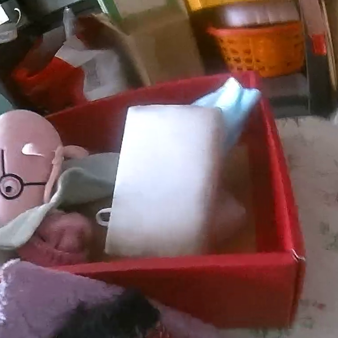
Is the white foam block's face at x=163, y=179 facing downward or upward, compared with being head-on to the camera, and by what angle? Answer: Up by 20 degrees.
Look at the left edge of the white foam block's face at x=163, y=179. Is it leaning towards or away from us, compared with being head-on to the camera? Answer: Away.
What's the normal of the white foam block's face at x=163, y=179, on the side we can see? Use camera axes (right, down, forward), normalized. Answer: [-0.31, -0.35, -0.88]
